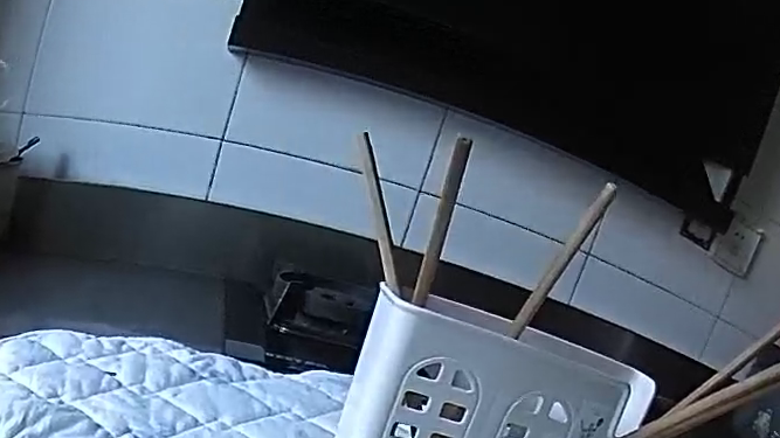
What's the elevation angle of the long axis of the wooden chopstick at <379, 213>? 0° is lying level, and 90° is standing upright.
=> 60°
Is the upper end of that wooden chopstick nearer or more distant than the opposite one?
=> more distant
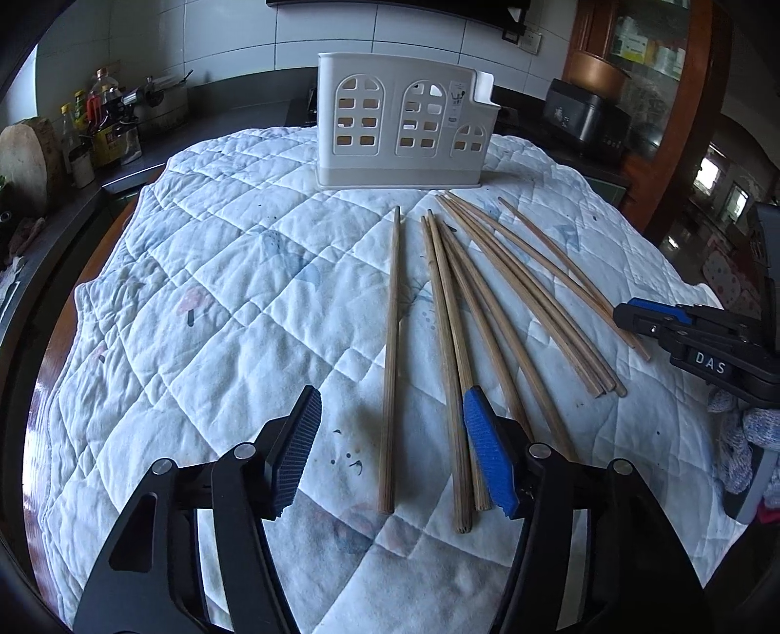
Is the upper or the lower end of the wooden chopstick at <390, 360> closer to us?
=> the lower end
